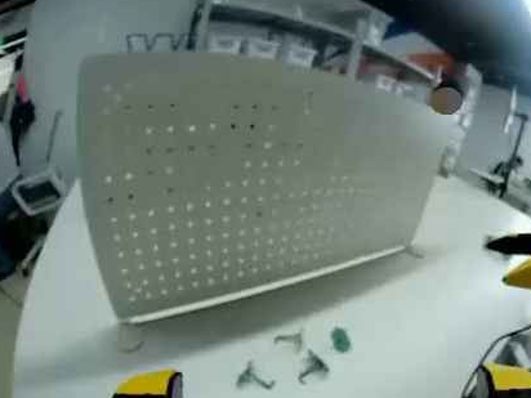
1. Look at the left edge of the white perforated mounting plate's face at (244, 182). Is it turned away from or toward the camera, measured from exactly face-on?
toward
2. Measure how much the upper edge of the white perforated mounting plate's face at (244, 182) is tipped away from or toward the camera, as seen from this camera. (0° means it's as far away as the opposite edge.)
21 degrees toward
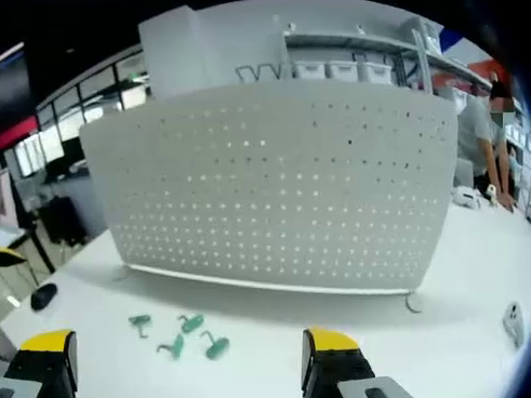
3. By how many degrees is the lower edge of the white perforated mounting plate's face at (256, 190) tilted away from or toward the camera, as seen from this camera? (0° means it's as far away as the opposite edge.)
22 degrees away
